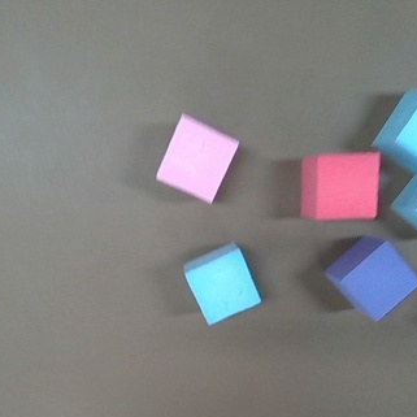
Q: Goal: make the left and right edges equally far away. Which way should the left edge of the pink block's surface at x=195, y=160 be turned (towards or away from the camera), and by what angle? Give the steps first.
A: Normal (right, down, forward): (0.10, 0.06, -0.99)
Result: Turn it 4° away from the camera
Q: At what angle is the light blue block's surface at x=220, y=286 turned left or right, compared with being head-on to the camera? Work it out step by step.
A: Normal (right, down, forward): (0.06, 0.04, -1.00)
Result: 5° right
